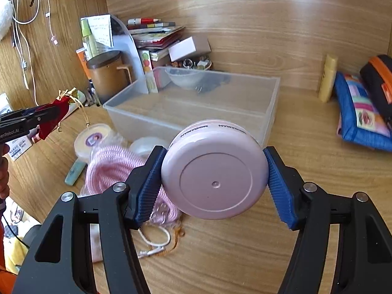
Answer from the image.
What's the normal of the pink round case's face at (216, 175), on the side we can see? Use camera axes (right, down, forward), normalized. (-0.02, 0.35, -0.94)
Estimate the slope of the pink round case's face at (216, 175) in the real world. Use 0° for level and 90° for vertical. 64 deg
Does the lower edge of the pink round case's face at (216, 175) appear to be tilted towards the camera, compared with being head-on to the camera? nope
